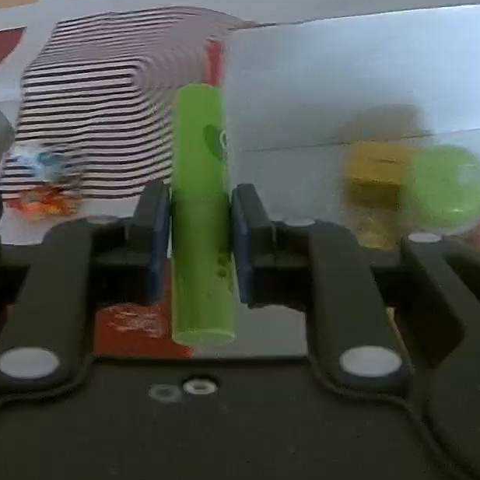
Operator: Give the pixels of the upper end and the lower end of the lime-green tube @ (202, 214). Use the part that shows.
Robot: (197, 83) and (207, 344)
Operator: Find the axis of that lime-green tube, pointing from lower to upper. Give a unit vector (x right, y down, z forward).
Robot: [-0.07, -0.92, 0.39]
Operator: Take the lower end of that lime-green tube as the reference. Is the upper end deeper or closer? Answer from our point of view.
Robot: Deeper
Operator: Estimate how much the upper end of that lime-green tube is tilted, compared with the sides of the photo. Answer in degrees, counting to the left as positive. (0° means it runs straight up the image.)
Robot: 2
